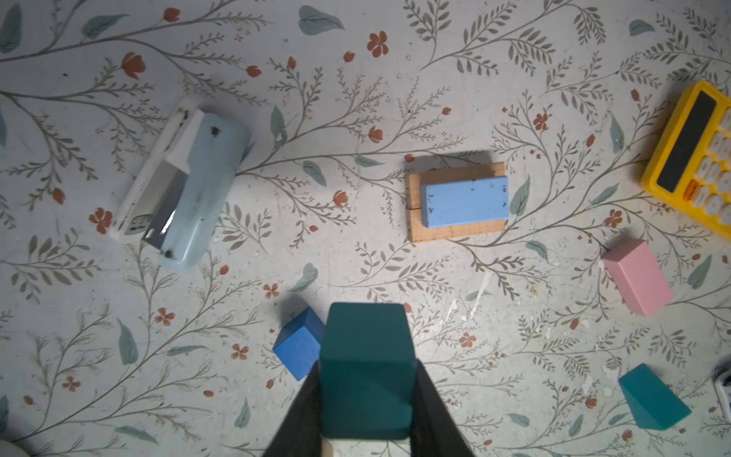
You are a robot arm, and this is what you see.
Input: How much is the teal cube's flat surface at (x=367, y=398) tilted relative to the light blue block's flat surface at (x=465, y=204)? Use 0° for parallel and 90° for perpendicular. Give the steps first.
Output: Normal (right, down, forward): [0.01, 0.21, -0.98]
Other normal: [0.09, 0.13, -0.99]
Result: 7°
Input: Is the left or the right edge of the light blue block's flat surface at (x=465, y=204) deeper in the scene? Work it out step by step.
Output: Normal (right, down, forward): [0.09, 0.13, -0.99]
Result: The right edge
